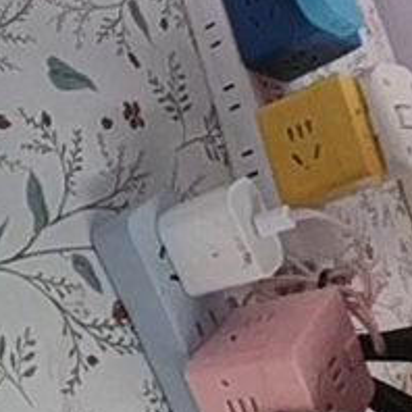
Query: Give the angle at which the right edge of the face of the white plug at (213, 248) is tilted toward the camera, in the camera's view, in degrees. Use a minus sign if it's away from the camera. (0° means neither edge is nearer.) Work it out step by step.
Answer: Normal (right, down, forward): [-0.35, 0.41, -0.84]
Result: 23
